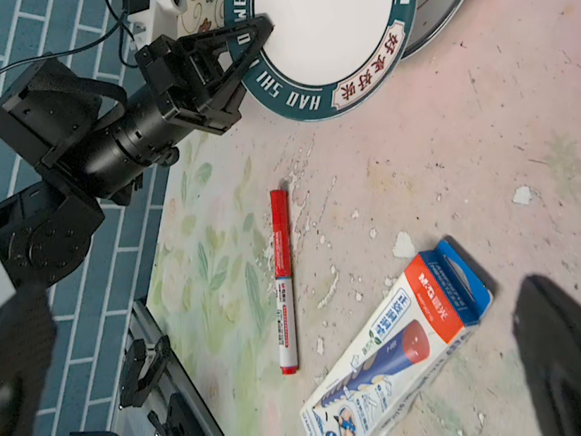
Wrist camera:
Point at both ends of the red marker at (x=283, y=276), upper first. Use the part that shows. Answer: (x=278, y=189) and (x=289, y=374)
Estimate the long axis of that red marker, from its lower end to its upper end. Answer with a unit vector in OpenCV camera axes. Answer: x=-0.07, y=-0.99, z=0.12
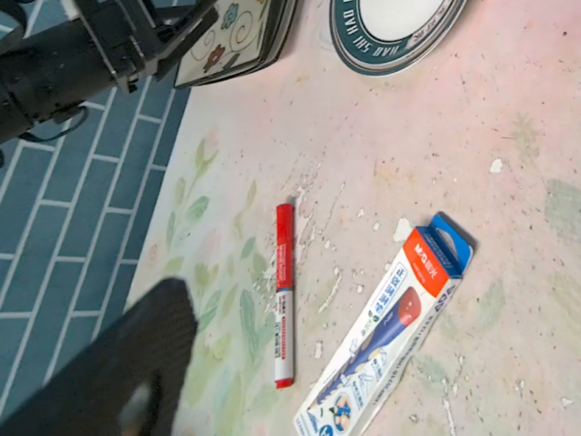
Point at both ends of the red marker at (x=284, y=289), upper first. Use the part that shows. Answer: (x=285, y=203) and (x=284, y=388)
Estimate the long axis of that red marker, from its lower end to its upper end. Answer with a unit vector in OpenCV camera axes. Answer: x=-0.04, y=-0.96, z=0.28
